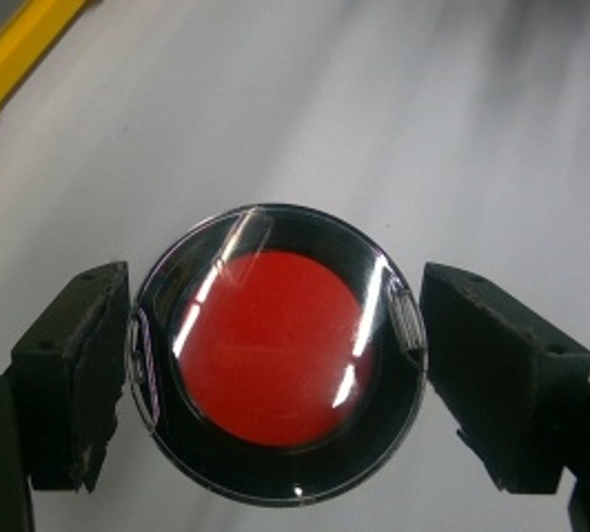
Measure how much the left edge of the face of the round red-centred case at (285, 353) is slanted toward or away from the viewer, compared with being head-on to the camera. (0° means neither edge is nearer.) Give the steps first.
Normal (right, down, forward): x=0.14, y=-0.30, z=-0.94
Result: 7 degrees toward
